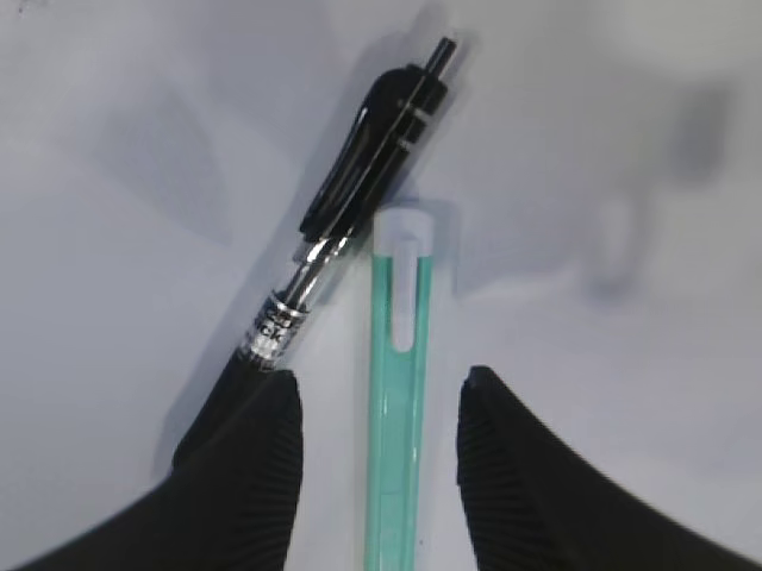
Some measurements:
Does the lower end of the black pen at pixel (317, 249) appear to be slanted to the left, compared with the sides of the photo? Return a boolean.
True
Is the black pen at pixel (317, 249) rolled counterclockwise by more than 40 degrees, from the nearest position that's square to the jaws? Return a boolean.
False
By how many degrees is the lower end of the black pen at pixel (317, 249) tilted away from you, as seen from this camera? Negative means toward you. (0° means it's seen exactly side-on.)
17
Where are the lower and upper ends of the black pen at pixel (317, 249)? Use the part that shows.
(184, 470) and (444, 35)
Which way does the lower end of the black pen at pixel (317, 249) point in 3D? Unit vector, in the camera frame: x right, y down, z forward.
x=-0.52, y=0.82, z=0.24
